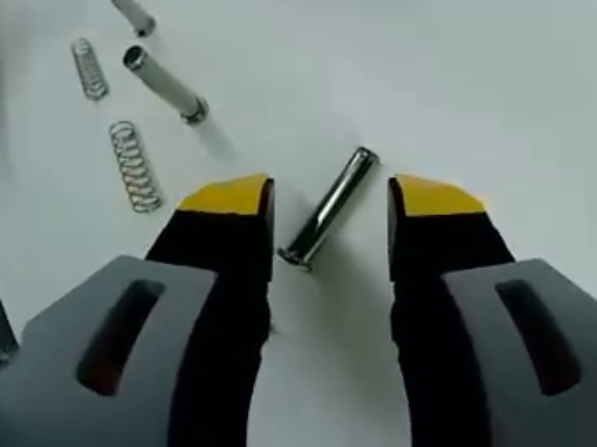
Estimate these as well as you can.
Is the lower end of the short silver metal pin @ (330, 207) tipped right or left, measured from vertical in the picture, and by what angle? Left by 34 degrees.
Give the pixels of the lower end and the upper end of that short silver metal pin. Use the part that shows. (291, 264) and (368, 149)
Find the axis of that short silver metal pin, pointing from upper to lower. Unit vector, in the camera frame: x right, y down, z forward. (-0.56, 0.83, -0.06)
